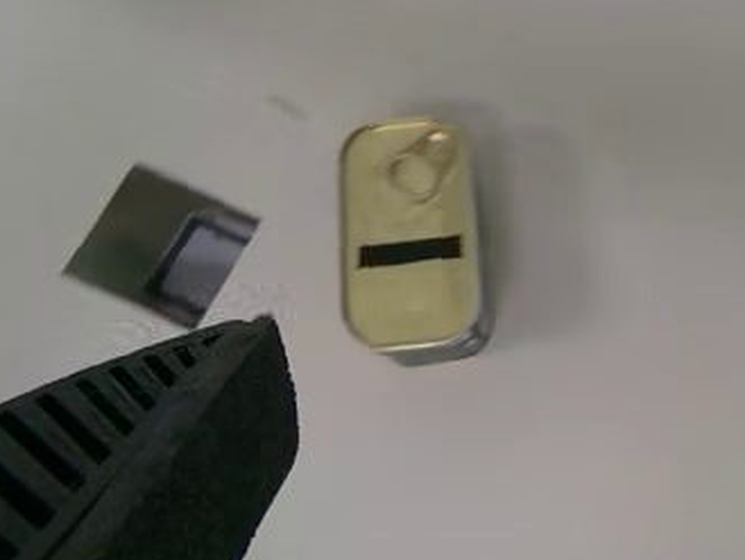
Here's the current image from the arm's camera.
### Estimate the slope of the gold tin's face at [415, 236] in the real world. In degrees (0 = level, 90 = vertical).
0°

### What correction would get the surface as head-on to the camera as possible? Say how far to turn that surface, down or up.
turn it down by 19°

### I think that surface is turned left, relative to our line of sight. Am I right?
yes

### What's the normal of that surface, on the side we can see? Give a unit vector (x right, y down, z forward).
(-0.26, -0.27, -0.93)

